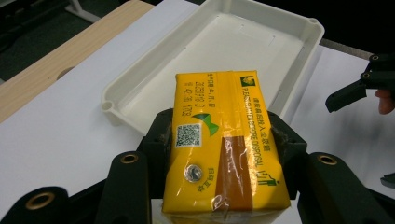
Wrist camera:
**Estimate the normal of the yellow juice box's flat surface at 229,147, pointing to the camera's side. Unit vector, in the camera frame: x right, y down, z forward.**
x=0.06, y=-0.61, z=-0.79

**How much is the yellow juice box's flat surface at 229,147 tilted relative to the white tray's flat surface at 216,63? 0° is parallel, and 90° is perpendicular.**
6 degrees.

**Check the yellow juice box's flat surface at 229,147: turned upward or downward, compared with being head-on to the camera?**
Up.

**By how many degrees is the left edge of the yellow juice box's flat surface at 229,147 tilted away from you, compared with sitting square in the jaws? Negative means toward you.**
-3

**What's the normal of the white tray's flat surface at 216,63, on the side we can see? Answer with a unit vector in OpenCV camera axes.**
x=0.00, y=-0.54, z=-0.84

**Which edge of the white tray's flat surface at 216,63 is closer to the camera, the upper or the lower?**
Lower.

